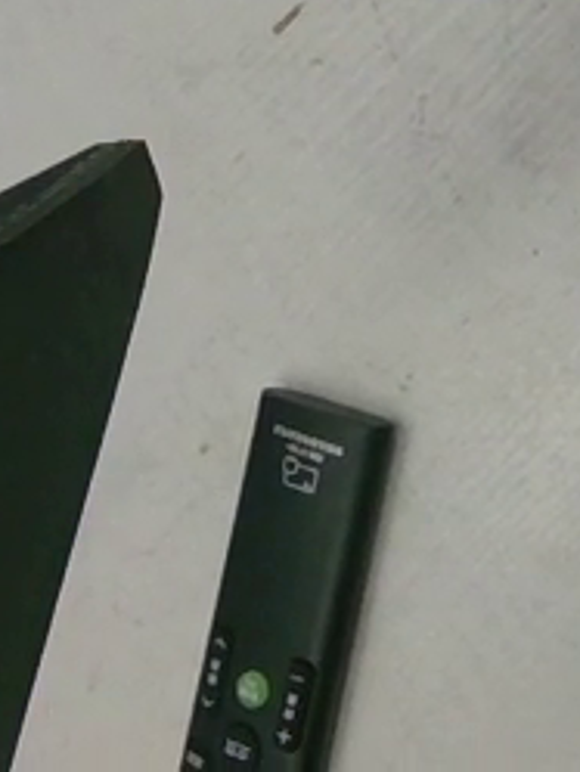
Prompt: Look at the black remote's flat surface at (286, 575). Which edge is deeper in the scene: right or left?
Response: left

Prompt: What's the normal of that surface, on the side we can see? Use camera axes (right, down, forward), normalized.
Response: [-0.52, 0.05, -0.85]

